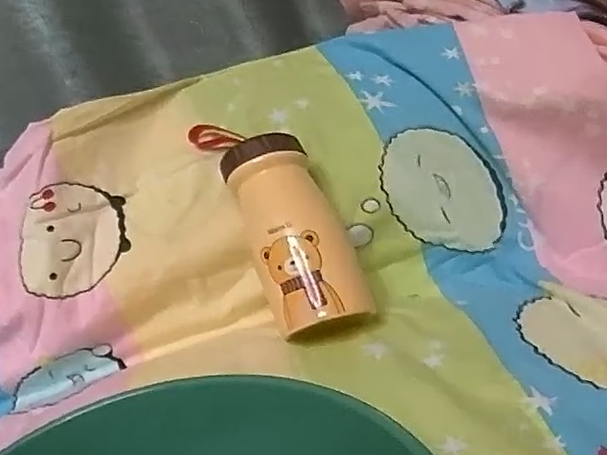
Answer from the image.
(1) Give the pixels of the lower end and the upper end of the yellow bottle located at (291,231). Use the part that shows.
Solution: (325,329) and (251,137)
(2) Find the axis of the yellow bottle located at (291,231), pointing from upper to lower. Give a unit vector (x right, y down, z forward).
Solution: [0.30, 0.87, -0.40]
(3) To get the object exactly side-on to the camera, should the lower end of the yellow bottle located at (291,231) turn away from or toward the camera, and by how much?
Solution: Turn it 24 deg away from the camera
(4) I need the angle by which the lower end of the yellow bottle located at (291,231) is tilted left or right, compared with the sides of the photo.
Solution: 21 deg right
